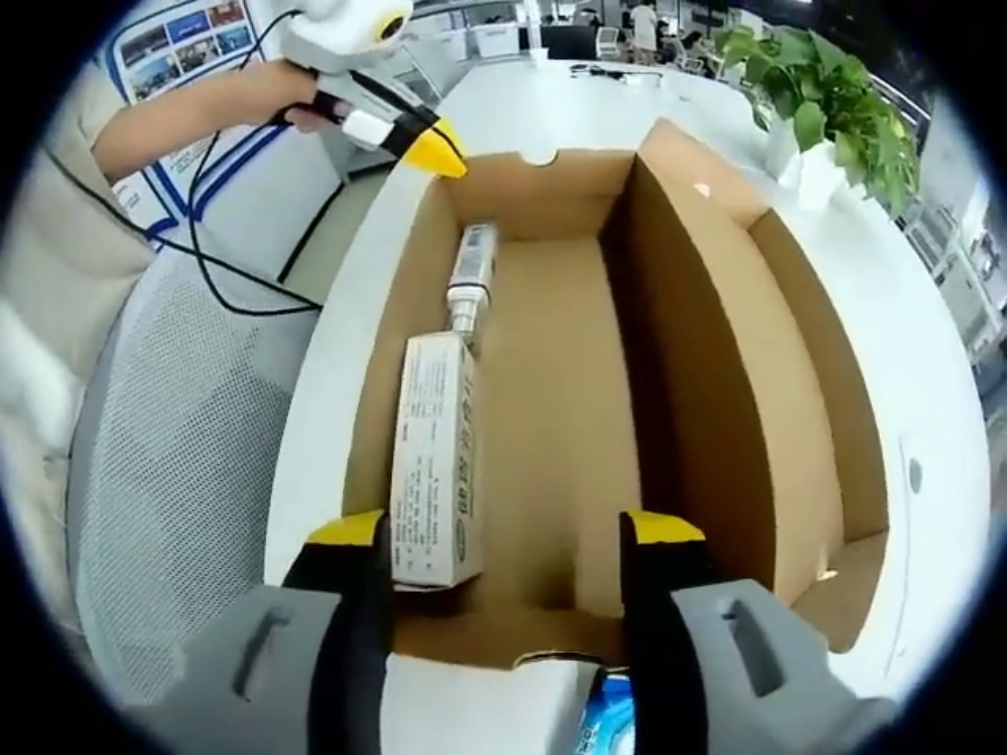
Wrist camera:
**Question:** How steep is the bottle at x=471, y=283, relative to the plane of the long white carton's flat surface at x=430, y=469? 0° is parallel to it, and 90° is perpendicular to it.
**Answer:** 4°

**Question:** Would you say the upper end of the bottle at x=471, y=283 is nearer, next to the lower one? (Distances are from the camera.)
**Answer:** nope

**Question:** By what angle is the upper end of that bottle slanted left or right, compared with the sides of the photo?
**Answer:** right by 12°

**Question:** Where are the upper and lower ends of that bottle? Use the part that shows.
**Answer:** x=485, y=222 and x=459, y=344

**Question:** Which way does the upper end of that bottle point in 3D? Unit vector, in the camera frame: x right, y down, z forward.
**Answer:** [0.11, -0.92, 0.38]

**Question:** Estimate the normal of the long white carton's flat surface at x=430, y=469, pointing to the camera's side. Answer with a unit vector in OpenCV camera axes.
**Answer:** [-0.11, -0.46, -0.88]

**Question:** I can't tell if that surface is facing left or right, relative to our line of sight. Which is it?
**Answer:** left

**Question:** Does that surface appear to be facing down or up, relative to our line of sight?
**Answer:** up

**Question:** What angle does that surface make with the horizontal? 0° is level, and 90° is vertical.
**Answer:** 1°

